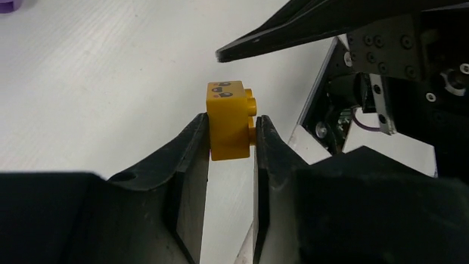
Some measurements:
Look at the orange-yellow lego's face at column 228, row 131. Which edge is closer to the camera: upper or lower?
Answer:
Upper.
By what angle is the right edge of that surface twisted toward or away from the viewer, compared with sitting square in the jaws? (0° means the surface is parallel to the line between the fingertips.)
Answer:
Away by 1°.
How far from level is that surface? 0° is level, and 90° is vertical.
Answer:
41°.
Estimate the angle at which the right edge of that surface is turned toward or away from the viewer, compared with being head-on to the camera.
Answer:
Toward by 1°.
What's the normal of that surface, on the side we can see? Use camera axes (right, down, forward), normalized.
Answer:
x=0.00, y=0.38, z=-0.92
